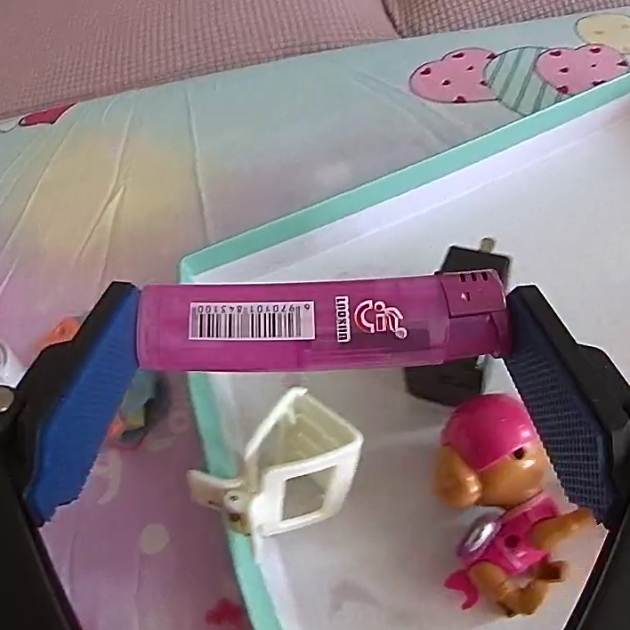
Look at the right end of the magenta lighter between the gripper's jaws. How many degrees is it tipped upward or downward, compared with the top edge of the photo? Up by 4 deg.
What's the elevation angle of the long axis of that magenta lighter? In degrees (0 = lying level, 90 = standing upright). 10 deg.
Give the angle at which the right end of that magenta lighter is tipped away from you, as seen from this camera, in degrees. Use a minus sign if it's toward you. 1
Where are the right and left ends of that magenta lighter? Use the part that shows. 510,308 and 132,333
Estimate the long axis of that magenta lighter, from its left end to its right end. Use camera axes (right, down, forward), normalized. x=1.00, y=-0.06, z=0.00
